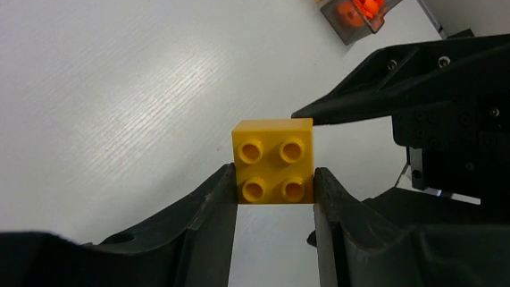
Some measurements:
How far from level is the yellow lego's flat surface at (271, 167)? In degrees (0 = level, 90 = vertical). 43°
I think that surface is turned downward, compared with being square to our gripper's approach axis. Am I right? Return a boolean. False
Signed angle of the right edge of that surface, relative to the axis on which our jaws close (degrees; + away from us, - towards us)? -5
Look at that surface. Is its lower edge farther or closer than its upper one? Farther
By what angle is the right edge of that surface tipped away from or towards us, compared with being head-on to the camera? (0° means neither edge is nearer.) 8° towards
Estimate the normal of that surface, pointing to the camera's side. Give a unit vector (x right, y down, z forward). [-0.18, 0.23, -0.96]
